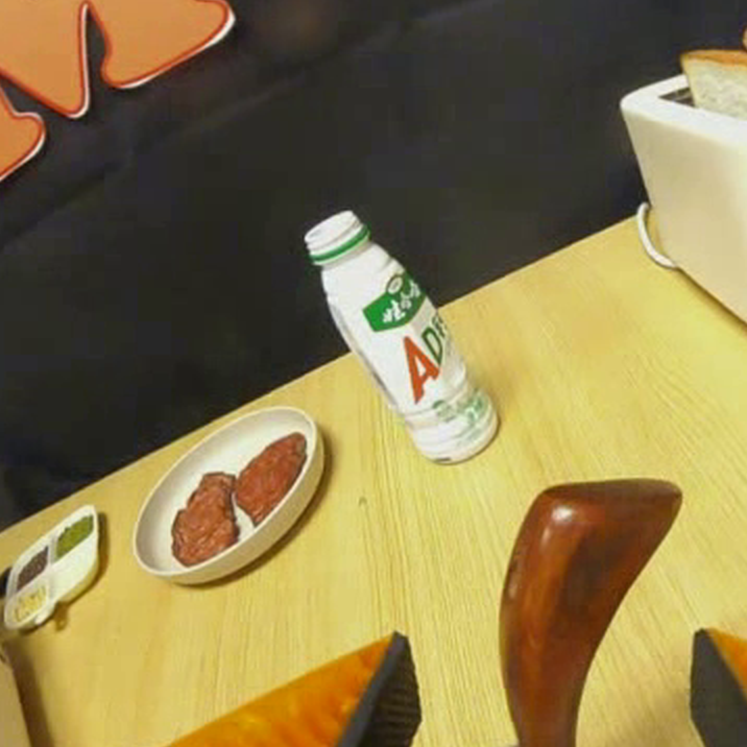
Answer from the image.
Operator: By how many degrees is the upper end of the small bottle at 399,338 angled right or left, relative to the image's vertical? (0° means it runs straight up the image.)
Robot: 32 degrees left
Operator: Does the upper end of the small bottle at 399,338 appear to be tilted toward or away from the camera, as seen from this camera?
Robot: Toward the camera
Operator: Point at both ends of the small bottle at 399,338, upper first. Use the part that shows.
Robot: 327,219 and 475,455
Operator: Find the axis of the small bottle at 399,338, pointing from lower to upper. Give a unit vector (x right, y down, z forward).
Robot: (-0.48, -0.81, -0.34)
